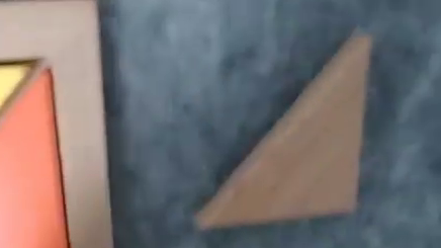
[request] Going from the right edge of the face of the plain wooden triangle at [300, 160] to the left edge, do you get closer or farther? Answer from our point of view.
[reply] Closer
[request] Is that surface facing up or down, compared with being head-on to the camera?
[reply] Down
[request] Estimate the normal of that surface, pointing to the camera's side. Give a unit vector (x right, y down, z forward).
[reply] x=0.16, y=0.16, z=-0.97
